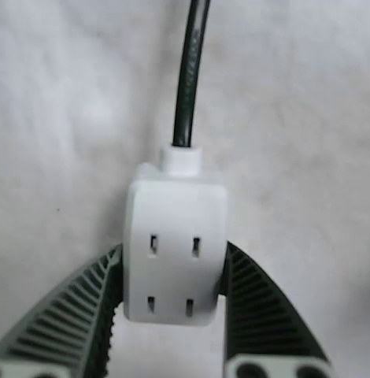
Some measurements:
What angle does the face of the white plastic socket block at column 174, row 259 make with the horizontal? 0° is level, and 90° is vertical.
4 deg.
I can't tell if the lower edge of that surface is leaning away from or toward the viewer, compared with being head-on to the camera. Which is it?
Away.
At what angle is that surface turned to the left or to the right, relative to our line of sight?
Right by 1 deg.
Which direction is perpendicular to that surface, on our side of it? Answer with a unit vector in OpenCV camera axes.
(0.04, 0.25, -0.97)
